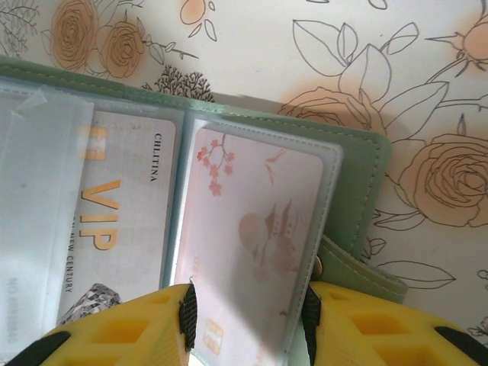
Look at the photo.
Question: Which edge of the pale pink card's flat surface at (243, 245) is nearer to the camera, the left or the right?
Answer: The right edge.

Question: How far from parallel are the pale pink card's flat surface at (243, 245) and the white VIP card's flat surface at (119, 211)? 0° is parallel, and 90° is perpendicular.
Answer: 74°.

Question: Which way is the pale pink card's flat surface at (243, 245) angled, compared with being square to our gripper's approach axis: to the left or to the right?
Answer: To the left.

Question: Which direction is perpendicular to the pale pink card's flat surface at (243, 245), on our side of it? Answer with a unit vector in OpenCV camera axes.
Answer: x=-0.59, y=0.06, z=-0.80

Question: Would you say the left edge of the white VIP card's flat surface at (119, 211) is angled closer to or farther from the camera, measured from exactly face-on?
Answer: Closer to the camera.

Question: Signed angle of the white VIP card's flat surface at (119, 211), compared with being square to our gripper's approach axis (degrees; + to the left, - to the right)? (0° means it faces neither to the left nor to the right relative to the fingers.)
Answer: -37

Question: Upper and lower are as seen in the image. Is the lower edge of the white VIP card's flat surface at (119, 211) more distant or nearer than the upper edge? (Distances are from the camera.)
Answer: More distant.

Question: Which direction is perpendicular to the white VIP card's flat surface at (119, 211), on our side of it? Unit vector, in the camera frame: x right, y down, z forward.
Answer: x=0.60, y=0.25, z=-0.76

